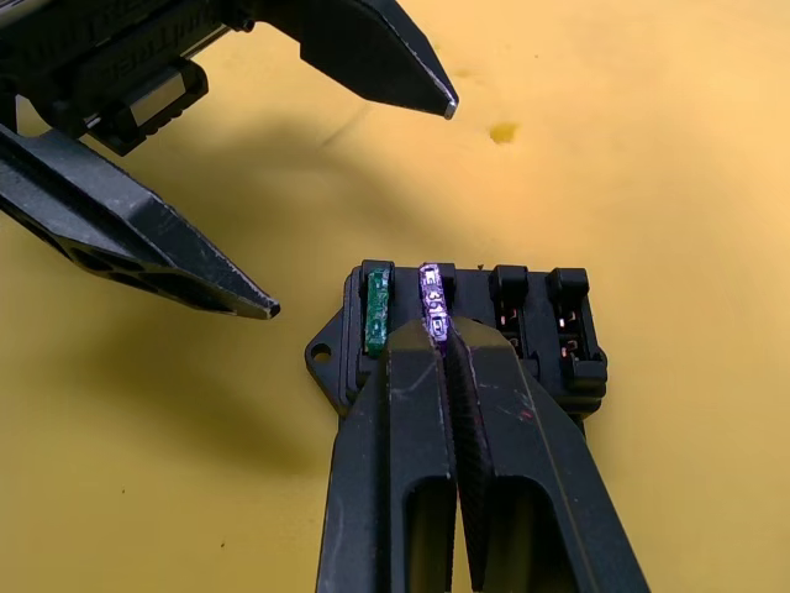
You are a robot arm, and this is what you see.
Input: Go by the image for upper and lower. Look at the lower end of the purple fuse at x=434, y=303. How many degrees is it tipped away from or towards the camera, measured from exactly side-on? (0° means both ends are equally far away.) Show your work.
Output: Ends: lower x=441, y=343; upper x=427, y=264
Axis, upper to lower (right, down, forward): (0.06, 0.69, -0.72)
Result: 45° towards
